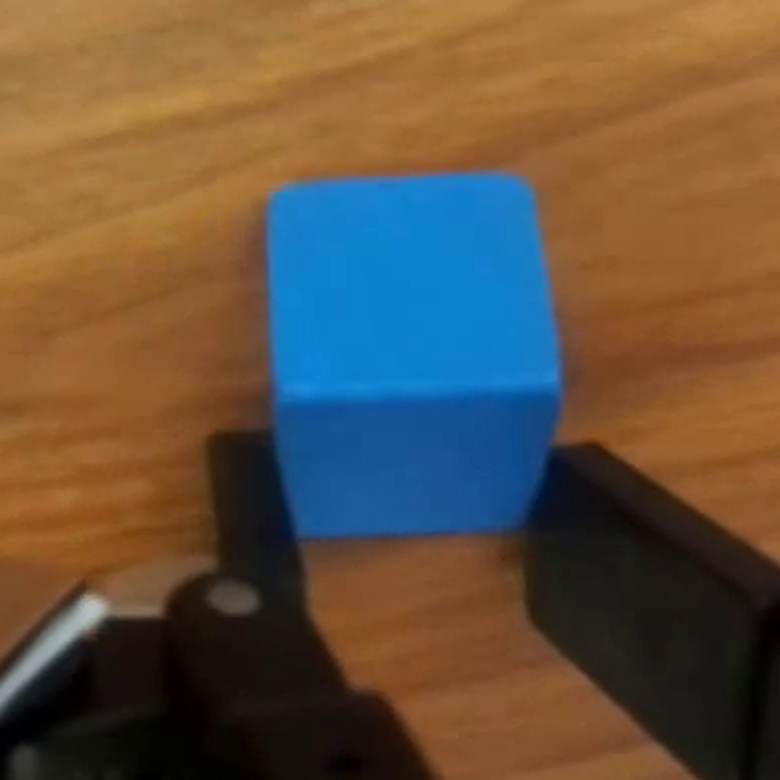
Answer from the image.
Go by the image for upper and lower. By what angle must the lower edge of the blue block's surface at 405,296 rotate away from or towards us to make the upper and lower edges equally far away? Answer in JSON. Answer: {"turn": "away", "degrees": 38}
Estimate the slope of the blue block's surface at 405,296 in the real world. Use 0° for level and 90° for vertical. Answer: 44 degrees.
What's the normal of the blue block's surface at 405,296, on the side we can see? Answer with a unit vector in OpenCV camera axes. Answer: [-0.01, -0.57, -0.82]
